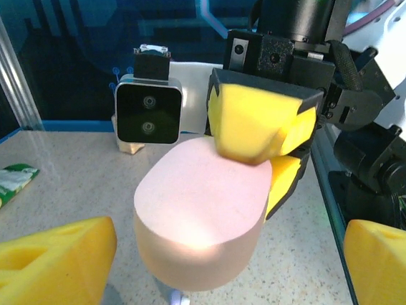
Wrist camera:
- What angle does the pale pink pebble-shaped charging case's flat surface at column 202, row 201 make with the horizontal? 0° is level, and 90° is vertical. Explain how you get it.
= Normal (right, down, forward): (0.06, -0.77, -0.63)
Up: (-0.08, -0.84, -0.53)
Result: 11°
